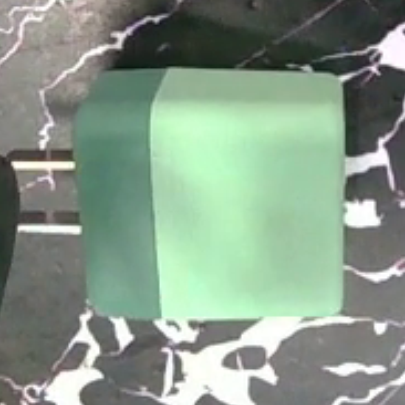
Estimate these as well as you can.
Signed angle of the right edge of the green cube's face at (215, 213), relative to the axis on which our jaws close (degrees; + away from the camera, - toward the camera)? -3
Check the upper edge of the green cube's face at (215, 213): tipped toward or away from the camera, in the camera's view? Toward
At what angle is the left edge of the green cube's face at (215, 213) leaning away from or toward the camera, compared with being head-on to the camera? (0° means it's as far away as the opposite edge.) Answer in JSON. {"direction": "away", "degrees": 5}
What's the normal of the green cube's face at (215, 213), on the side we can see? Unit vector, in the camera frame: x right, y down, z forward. (-0.09, 0.37, -0.93)
